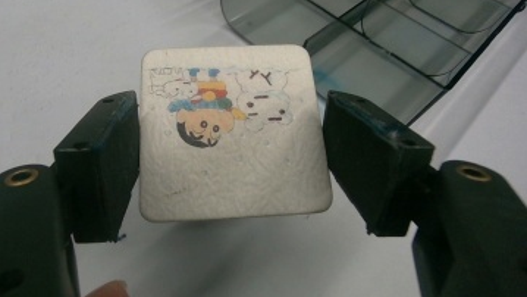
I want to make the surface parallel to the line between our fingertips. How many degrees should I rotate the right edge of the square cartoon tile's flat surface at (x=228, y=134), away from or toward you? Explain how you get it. Normal (right, down, forward): [0.15, -0.32, -0.94]
Line between the fingertips: [0.99, 0.00, 0.15]
Result: turn it toward me by 1 degree
